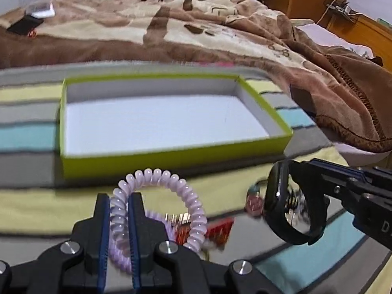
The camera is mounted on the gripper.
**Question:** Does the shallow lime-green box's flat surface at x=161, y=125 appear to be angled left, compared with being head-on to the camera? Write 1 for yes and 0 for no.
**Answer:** 0

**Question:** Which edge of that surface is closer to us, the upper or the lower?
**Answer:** The lower edge.

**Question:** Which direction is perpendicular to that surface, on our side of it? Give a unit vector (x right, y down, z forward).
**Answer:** [0.25, -0.72, -0.65]

